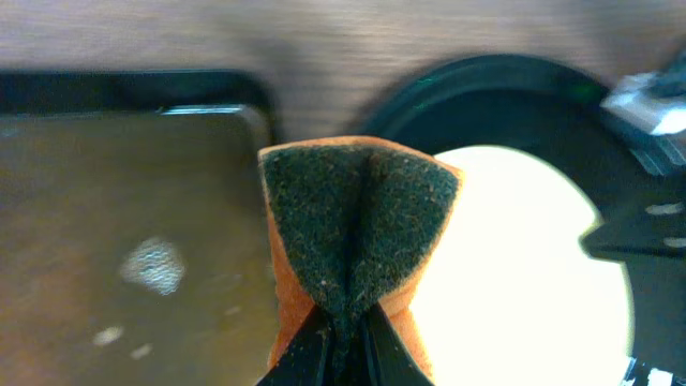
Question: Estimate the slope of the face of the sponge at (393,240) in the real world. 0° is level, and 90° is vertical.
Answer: 18°

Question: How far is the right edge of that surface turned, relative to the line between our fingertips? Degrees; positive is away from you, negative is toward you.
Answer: -4

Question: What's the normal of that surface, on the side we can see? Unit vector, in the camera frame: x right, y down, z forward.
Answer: x=-0.07, y=-0.15, z=-0.99

